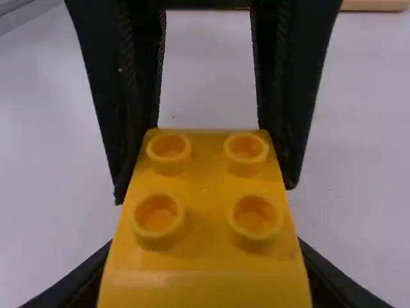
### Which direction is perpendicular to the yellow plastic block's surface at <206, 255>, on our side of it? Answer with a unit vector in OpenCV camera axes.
x=0.00, y=-0.56, z=-0.83

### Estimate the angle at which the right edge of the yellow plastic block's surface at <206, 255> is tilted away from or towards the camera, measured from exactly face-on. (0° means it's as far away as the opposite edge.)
Away by 1°.

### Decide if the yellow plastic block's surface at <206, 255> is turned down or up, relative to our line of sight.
Up.

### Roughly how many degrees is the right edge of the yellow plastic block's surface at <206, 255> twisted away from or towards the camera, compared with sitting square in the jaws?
Away by 1°.

